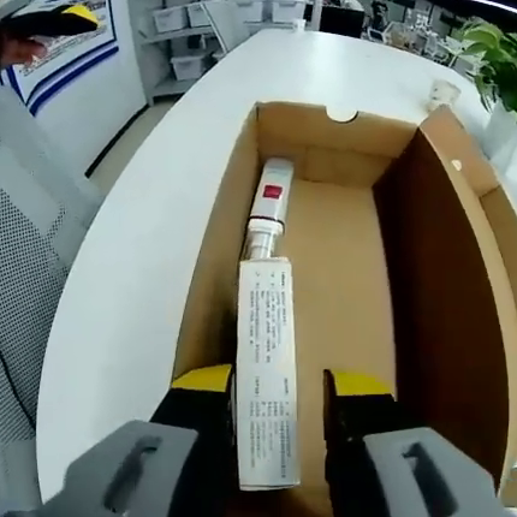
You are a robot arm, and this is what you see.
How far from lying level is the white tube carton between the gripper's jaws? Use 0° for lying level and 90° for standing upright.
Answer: 3 deg.
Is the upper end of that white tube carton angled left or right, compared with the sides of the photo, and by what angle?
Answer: Left by 1 deg.
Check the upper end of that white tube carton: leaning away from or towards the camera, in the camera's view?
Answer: Away.
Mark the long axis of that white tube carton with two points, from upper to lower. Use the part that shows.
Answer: (266, 258) and (269, 490)
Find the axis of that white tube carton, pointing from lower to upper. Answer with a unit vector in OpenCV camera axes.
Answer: [0.02, -0.84, 0.55]
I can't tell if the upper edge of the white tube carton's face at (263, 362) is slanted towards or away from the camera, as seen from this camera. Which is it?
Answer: Away.
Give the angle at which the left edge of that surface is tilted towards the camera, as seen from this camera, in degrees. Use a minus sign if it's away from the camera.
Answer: 6
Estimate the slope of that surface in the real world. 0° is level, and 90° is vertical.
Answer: 7 deg.
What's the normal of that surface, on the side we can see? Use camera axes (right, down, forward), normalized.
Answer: [0.10, -0.54, -0.84]
